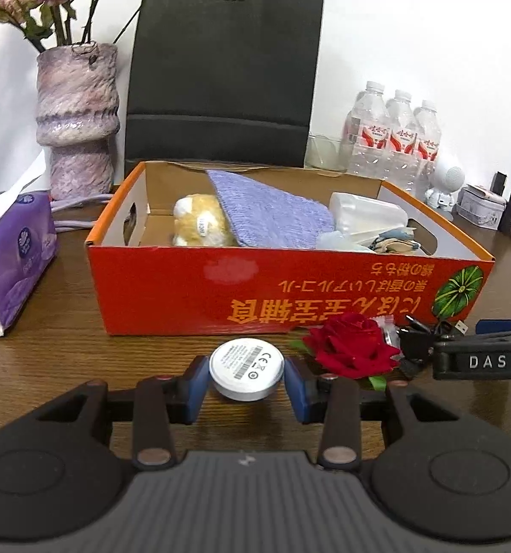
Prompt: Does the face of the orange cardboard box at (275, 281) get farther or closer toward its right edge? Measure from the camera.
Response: Farther.

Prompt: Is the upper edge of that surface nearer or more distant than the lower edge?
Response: Nearer.

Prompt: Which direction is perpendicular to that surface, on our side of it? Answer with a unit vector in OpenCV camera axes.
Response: x=0.16, y=0.59, z=-0.79

